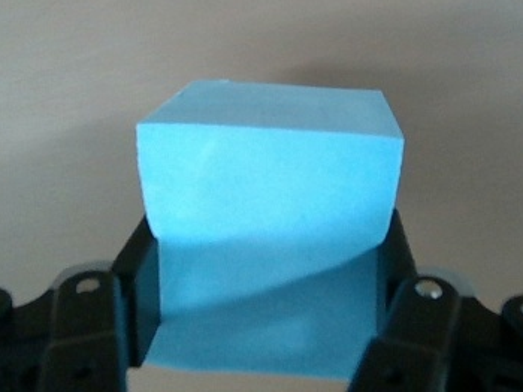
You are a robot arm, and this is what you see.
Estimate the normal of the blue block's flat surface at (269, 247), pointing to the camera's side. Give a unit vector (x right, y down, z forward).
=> x=-0.08, y=0.42, z=-0.90
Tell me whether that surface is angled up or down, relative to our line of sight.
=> Down
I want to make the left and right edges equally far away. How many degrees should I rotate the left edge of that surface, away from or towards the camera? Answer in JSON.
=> {"turn": "towards", "degrees": 4}
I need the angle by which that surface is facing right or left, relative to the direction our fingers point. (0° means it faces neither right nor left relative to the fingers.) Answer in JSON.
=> {"direction": "none", "degrees": 0}
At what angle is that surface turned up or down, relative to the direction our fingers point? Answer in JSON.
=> {"direction": "down", "degrees": 5}
